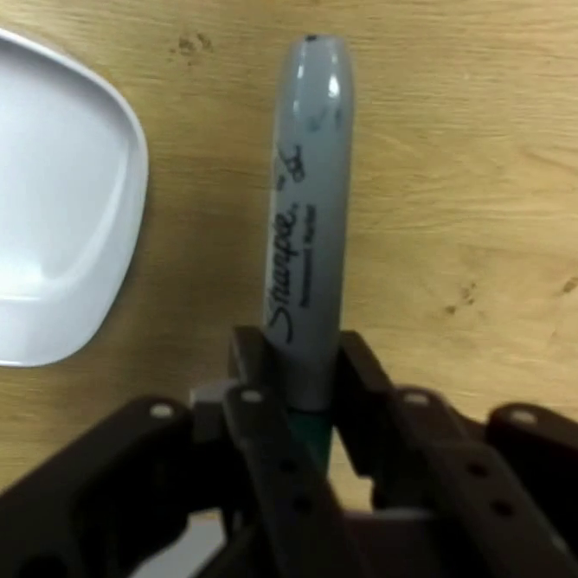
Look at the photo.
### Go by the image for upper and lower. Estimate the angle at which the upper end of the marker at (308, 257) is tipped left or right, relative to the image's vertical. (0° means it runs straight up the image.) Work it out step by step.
Ends: upper (319, 34); lower (298, 467)
Result: right by 3°

